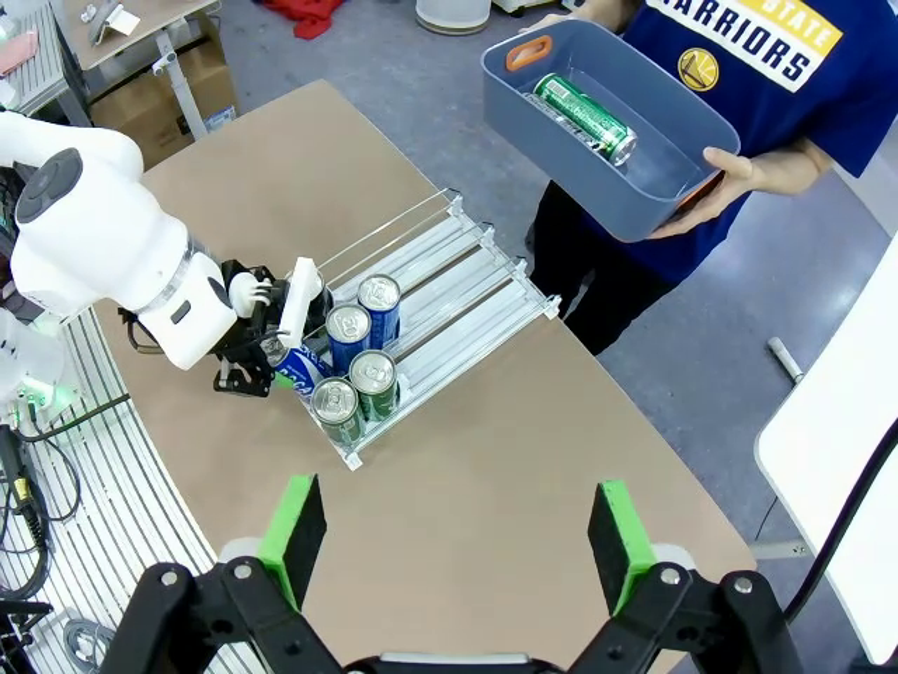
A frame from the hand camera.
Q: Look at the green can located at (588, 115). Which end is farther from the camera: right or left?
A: The left end
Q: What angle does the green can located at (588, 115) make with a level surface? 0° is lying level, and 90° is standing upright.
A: 1 degree
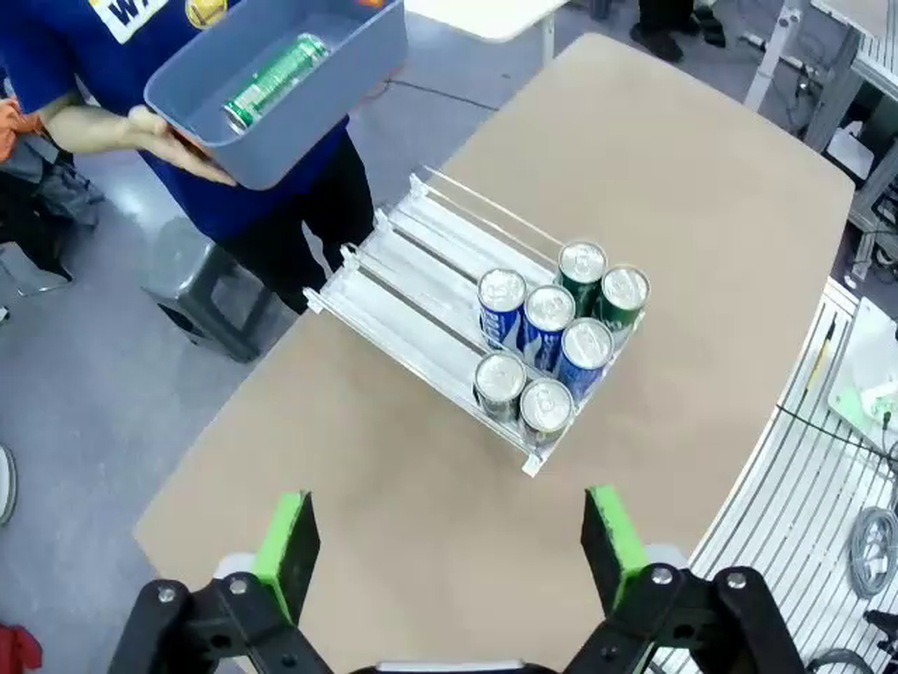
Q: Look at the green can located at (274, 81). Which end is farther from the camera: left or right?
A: The right end
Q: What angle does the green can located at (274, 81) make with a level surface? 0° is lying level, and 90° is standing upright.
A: 4 degrees
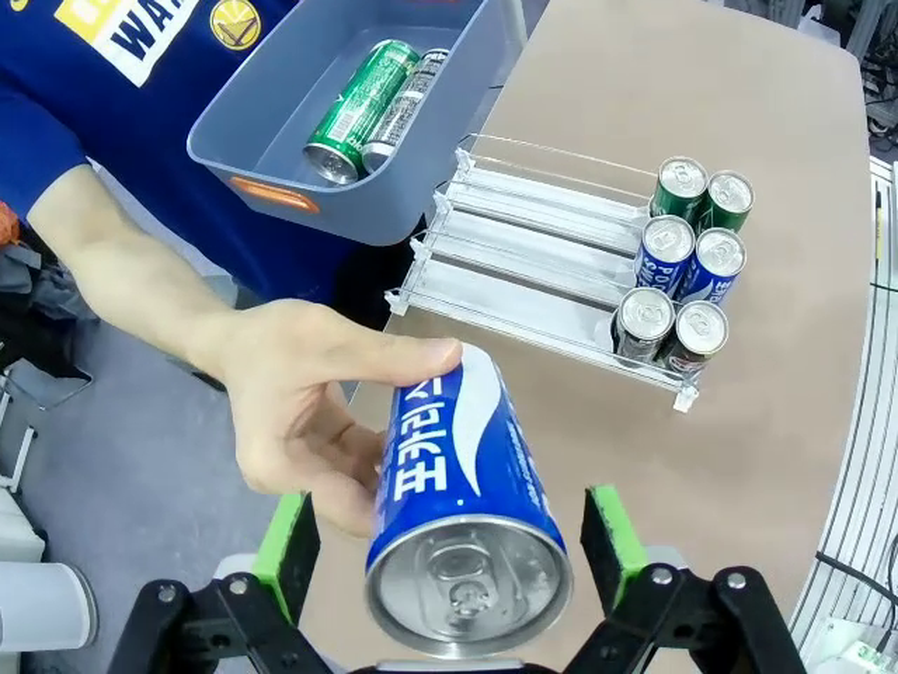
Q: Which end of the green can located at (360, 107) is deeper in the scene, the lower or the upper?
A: The upper end
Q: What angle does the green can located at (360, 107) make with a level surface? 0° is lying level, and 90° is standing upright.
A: 3 degrees
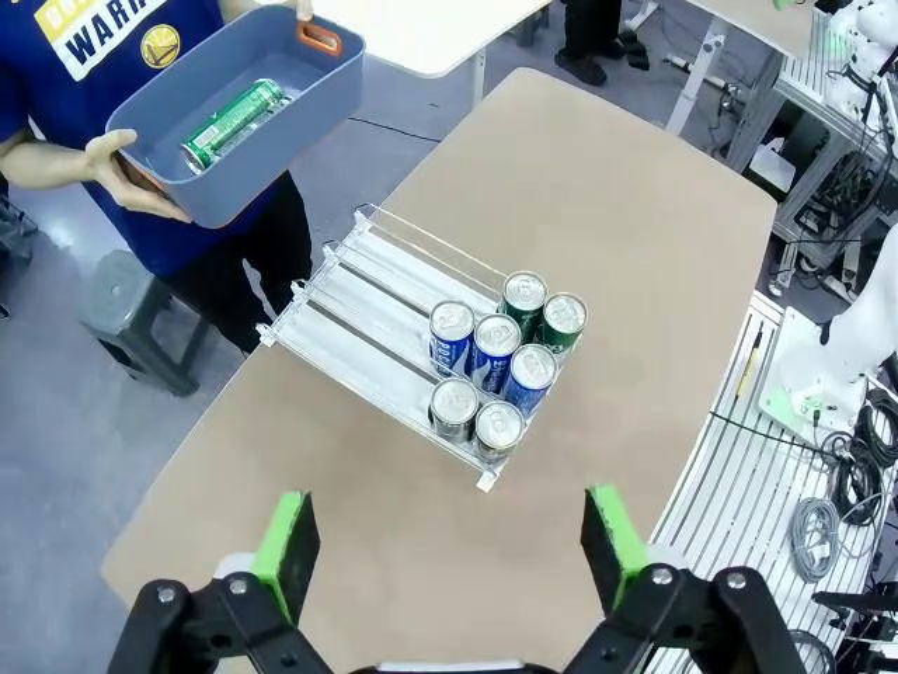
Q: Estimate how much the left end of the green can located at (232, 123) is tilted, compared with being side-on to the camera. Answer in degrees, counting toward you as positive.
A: 14
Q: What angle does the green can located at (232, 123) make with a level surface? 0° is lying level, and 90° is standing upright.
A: 4 degrees
